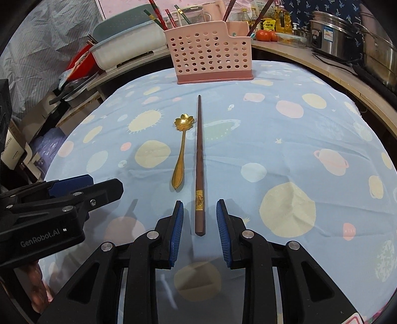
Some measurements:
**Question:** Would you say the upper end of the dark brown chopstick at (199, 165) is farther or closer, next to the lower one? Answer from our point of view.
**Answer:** farther

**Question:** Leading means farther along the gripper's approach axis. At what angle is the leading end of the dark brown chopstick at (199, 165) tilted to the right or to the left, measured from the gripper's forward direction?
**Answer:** 0°

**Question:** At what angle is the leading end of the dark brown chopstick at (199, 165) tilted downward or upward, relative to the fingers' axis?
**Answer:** up by 35°

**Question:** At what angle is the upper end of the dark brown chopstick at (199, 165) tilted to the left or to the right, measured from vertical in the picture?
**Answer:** 0°

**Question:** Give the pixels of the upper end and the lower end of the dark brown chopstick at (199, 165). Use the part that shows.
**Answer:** (199, 95) and (200, 236)

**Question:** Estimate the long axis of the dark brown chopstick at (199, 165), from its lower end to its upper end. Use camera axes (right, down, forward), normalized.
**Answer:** [0.00, -0.74, 0.68]

